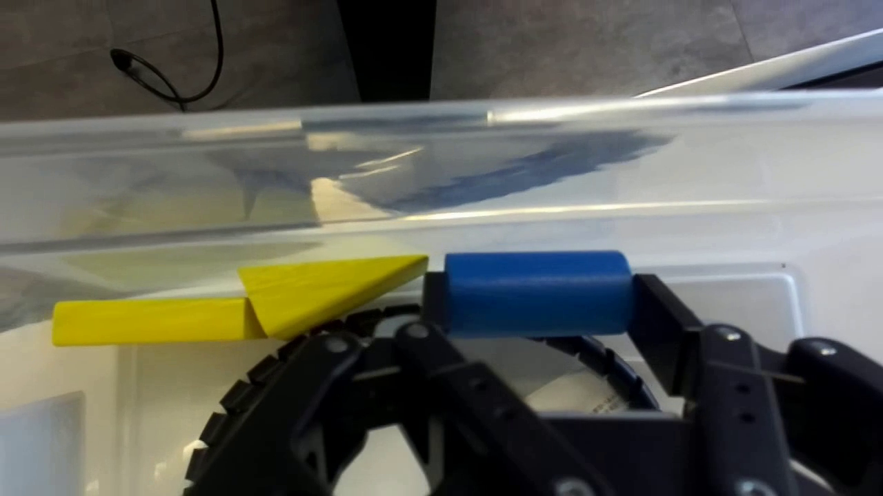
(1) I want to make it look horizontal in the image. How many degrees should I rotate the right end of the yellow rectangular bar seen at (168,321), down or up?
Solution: turn it 1 degree down
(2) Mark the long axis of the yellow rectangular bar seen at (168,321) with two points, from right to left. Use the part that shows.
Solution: (265,318) and (52,324)
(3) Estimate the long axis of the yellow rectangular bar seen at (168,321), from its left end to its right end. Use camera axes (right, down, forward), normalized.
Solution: x=1.00, y=-0.01, z=0.07
